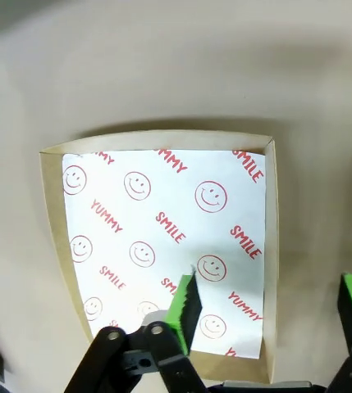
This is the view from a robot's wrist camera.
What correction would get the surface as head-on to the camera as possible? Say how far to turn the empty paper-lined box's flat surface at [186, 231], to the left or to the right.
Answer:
Turn it to the right by 21 degrees
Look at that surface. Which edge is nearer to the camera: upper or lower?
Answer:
The upper edge
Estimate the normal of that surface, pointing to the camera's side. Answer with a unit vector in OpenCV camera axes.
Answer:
(-0.37, 0.27, -0.89)
